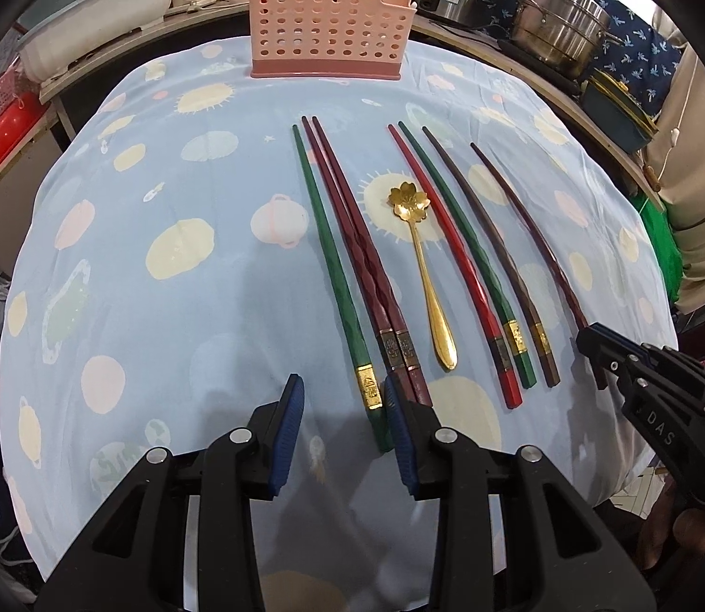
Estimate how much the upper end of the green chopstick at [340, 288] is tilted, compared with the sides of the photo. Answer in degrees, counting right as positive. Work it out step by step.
Ends: upper [294, 124]; lower [386, 451]
Result: -16

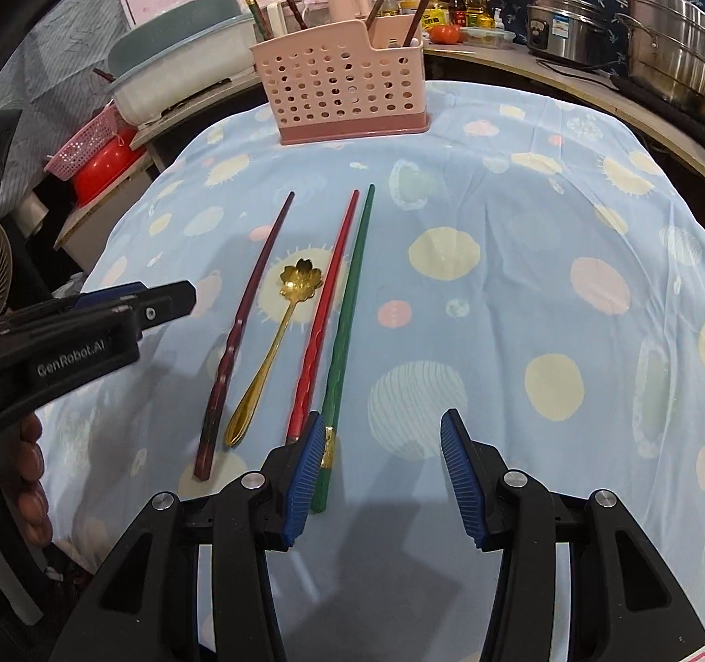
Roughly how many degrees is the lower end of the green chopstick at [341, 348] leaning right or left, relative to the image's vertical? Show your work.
Ends: lower [319, 513]; upper [371, 184]
Result: Left by 9°.

